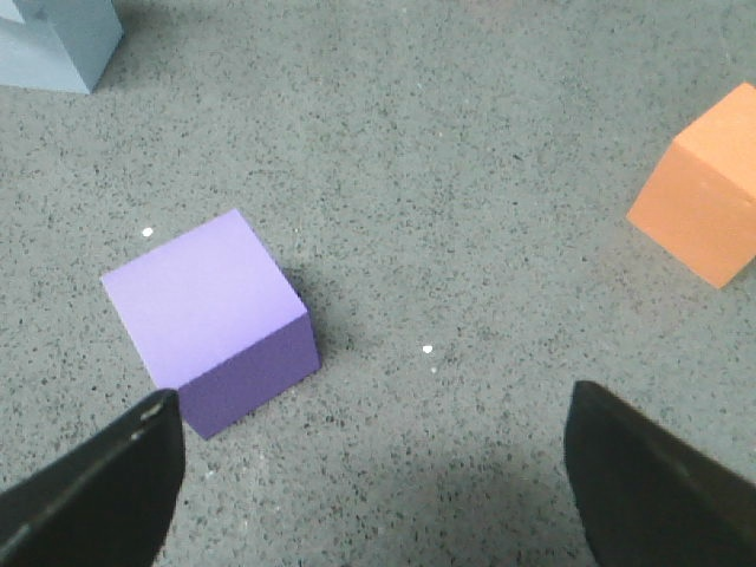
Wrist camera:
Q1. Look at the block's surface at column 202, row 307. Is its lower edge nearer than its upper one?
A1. yes

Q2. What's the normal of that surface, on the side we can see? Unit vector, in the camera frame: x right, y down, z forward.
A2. x=0.02, y=-0.47, z=-0.88

